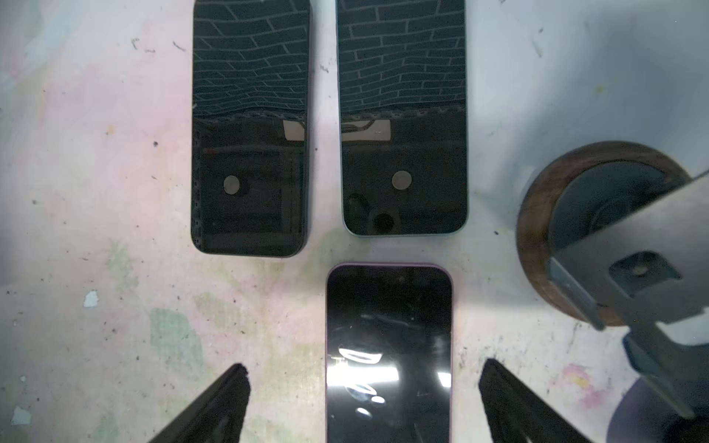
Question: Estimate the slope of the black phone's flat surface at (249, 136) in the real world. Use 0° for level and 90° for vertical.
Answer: 2°.

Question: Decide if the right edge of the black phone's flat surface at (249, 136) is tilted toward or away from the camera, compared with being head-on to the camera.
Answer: Toward.

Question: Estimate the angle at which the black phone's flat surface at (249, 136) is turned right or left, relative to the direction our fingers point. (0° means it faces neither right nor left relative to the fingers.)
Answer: Left by 8°.

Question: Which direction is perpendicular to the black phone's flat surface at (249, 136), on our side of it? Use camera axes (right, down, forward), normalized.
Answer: x=-0.14, y=-0.01, z=-0.99

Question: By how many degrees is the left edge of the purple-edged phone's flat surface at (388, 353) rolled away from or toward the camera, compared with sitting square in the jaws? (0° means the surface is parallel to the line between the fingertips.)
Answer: Away by 6°.

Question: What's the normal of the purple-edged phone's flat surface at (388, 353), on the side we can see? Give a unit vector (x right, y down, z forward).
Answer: x=-0.11, y=0.00, z=-0.99

